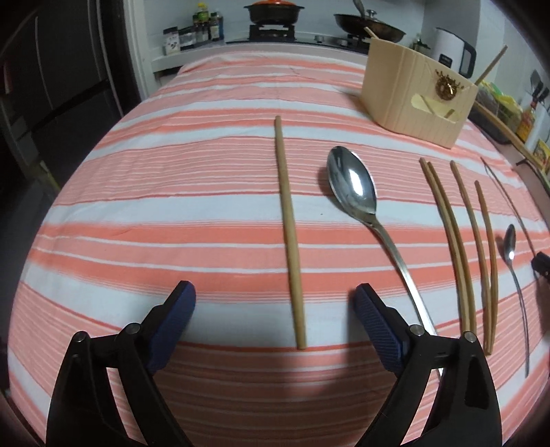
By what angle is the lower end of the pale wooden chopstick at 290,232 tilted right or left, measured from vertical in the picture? Right by 6 deg.
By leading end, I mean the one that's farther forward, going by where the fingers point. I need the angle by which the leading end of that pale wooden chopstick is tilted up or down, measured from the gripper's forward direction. Up by 40 deg.
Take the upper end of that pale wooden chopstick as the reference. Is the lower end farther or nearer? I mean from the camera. Nearer.
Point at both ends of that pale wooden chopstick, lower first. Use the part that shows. 301,349 and 275,115
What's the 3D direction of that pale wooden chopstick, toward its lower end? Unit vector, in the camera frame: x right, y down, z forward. x=0.05, y=0.81, z=-0.59
